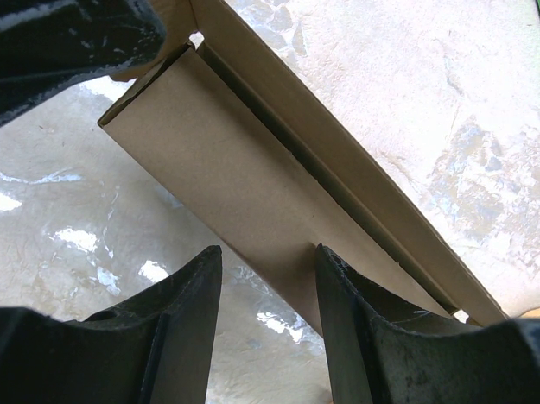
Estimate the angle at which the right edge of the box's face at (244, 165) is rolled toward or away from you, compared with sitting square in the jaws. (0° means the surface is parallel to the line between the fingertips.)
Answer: 12 degrees away
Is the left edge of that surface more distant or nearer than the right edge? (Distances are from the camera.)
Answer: Nearer
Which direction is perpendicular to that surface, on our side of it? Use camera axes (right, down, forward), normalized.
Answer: [0.21, 0.01, -0.98]
